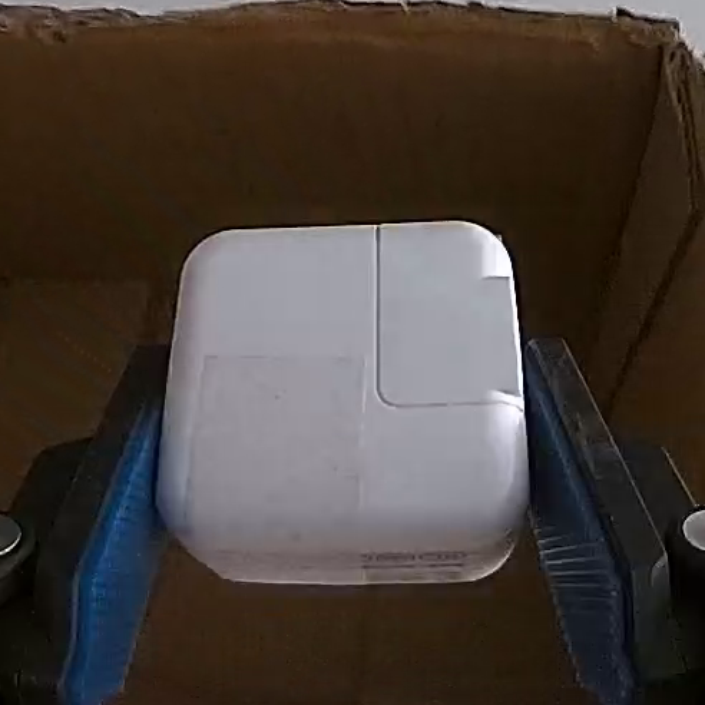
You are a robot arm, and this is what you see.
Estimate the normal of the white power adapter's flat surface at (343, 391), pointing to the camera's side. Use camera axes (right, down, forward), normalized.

[-0.04, -0.37, -0.93]

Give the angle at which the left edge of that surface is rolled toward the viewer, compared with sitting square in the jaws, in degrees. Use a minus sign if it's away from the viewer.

-3

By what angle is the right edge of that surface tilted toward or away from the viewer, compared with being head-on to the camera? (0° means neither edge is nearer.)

3° toward the viewer

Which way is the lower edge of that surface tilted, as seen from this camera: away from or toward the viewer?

toward the viewer

